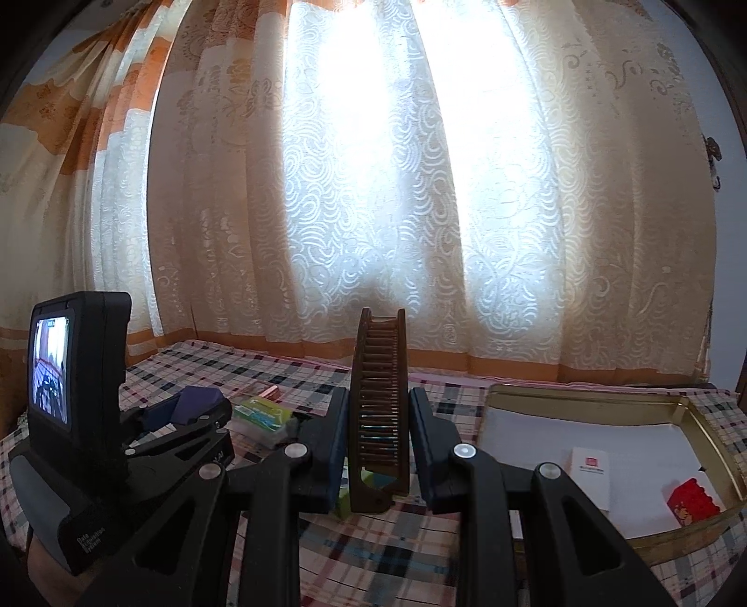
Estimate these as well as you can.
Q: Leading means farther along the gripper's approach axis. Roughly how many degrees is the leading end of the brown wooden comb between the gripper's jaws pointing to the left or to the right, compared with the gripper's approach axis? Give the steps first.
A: Ends: upper (381, 308); lower (376, 514)
Axis, lower to upper (right, down, forward): [0.03, -0.73, 0.68]
Fingers: [0.01, -0.19, 0.98]
Result: To the right by 2°.
